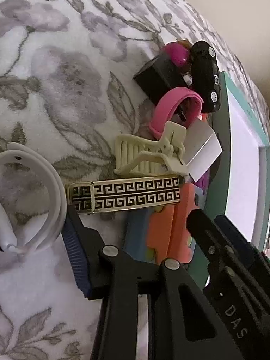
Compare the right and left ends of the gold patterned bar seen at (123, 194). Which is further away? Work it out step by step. Ends: left (67, 200); right (179, 187)
Axis, right to left (right, down, forward): (-0.94, 0.09, -0.33)
Result: right
